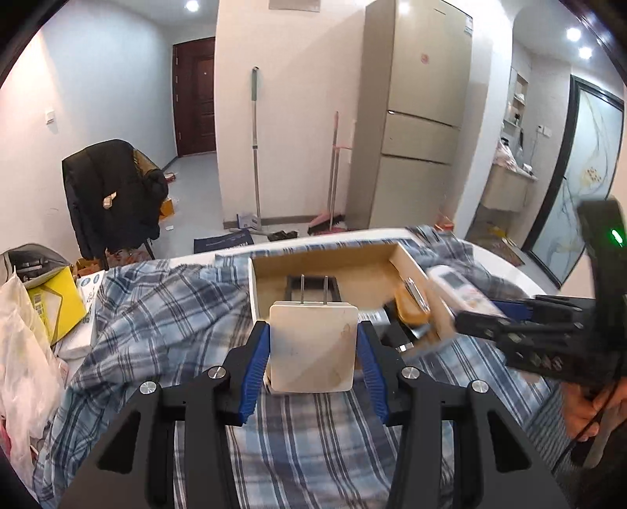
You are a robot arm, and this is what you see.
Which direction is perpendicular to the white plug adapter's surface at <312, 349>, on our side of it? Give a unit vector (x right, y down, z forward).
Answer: x=0.04, y=-0.09, z=-0.99
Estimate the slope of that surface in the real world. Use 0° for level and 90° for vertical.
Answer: 45°
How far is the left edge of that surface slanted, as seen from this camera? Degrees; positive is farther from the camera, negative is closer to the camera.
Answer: -2
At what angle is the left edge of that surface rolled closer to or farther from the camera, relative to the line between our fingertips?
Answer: Closer by 2°
